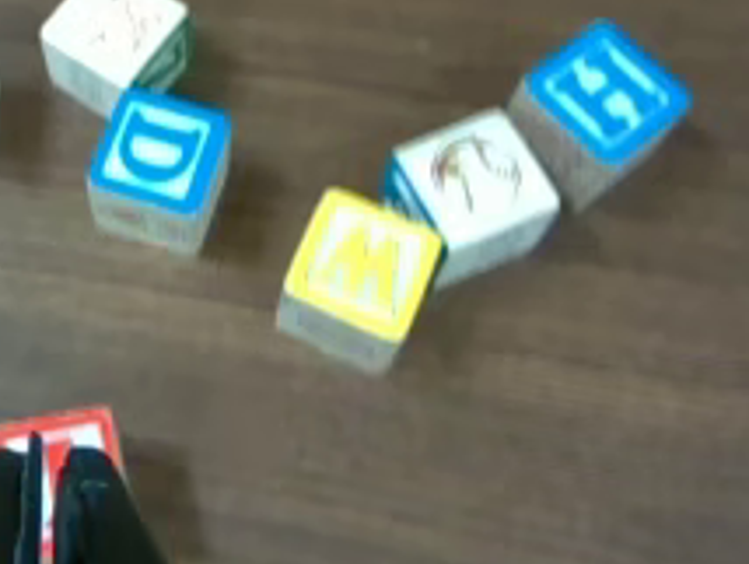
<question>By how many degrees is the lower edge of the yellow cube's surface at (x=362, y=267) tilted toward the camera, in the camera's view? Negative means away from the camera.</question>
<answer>20</answer>
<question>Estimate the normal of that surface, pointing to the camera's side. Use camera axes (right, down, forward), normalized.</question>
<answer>[0.12, -0.32, -0.94]</answer>
